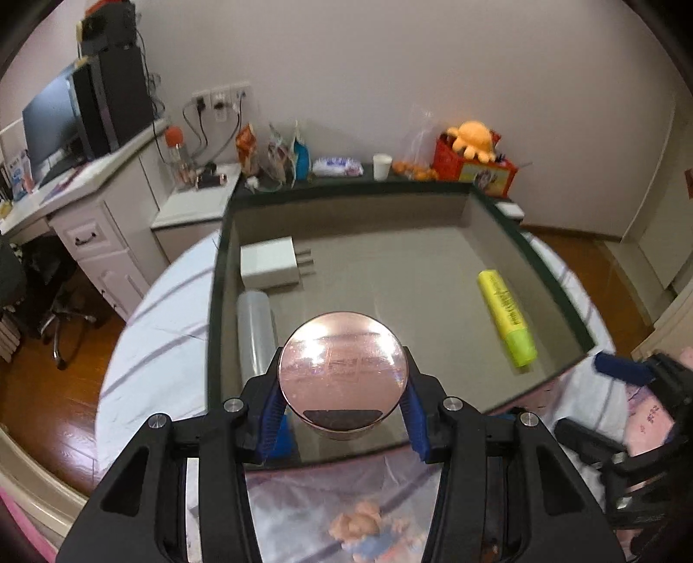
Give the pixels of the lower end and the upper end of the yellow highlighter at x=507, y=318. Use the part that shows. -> x=526, y=367 and x=484, y=269
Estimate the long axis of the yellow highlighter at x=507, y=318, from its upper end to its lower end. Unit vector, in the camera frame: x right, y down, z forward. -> [0.06, 0.75, -0.66]
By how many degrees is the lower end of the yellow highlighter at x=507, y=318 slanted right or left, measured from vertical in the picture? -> 23 deg right
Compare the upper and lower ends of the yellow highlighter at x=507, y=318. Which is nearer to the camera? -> the lower end
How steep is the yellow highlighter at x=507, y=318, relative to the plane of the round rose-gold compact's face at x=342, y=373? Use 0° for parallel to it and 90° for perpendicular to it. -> 9 deg
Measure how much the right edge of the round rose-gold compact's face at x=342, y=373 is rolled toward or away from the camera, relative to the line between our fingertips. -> 2 deg toward the camera
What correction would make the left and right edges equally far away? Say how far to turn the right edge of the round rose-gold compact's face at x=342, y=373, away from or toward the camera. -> turn it 1 deg away from the camera
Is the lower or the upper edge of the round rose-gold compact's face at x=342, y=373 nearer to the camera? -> the lower edge
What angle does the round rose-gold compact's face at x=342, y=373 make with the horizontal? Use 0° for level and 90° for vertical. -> 7 deg
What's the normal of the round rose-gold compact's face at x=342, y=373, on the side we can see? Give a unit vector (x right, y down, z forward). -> [0.00, -0.54, -0.84]
